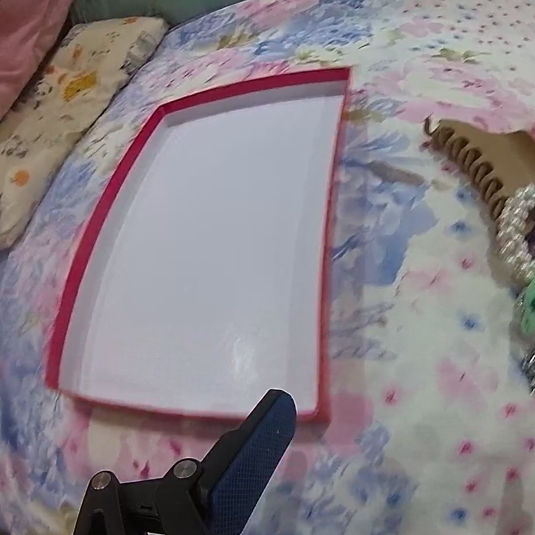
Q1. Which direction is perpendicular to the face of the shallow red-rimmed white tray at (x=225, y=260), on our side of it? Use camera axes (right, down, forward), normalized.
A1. [-0.33, -0.51, -0.79]

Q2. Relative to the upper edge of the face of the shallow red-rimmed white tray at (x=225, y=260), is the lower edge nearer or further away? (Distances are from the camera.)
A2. Nearer.

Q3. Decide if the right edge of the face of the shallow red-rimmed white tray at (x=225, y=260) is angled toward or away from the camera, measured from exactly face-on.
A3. Toward.

